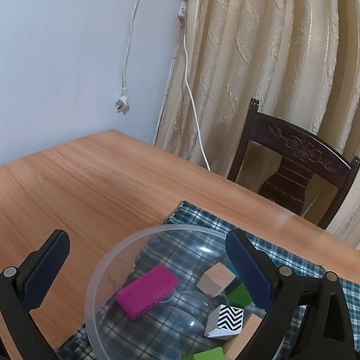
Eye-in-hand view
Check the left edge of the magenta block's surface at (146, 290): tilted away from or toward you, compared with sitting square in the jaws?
Toward me

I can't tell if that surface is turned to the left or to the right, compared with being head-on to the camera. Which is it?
To the right

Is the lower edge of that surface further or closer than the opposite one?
Closer

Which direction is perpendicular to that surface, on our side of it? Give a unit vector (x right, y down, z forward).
[0.26, -0.80, -0.54]

